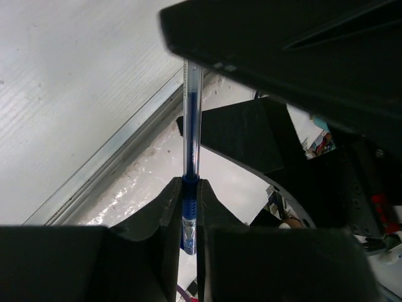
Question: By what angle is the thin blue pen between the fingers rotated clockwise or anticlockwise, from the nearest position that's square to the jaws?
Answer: clockwise by 2 deg

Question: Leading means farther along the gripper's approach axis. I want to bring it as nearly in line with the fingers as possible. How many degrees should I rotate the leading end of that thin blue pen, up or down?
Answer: turn it down by 68 deg

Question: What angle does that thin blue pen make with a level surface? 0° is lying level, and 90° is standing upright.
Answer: 7 deg

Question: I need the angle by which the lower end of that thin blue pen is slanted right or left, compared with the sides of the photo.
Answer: left by 2 deg

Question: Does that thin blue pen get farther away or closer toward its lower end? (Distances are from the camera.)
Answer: farther away

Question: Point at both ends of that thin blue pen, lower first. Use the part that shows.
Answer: column 188, row 255 and column 194, row 59

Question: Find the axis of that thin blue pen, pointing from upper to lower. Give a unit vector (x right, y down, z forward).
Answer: [-0.04, 0.88, 0.46]

